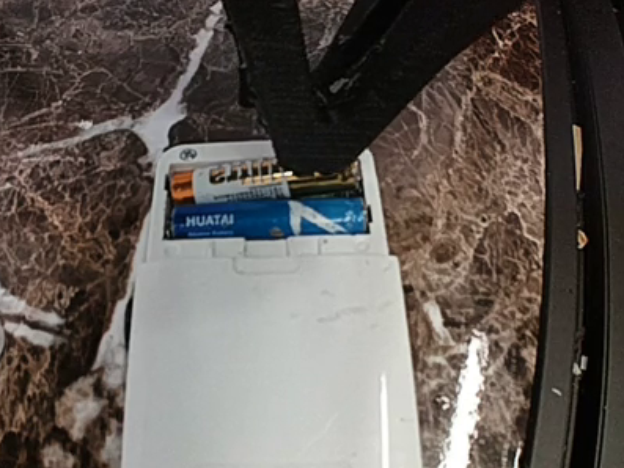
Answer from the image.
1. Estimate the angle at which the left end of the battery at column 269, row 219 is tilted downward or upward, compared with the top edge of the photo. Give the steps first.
Ends: left column 171, row 224; right column 366, row 216
Result: 2° down.
